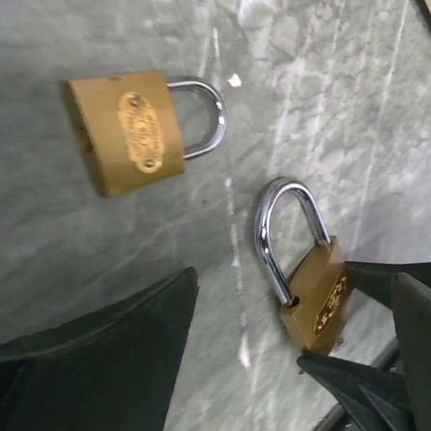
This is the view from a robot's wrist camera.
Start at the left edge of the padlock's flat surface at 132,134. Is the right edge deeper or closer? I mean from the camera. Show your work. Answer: Normal (right, down, forward): x=0.60, y=0.15, z=-0.79
Result: deeper
